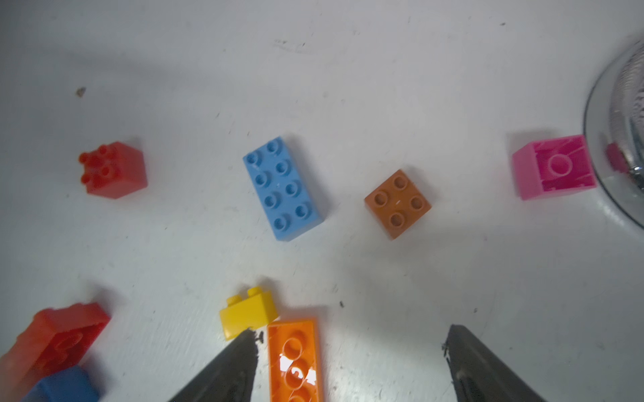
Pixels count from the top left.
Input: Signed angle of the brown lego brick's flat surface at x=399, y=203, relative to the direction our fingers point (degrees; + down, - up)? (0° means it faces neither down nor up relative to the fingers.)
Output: -38
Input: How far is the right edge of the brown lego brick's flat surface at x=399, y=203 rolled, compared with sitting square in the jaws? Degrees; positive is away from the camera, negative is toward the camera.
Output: 1
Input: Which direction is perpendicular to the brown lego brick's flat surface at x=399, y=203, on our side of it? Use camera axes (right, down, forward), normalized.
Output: (-0.05, -0.23, -0.97)
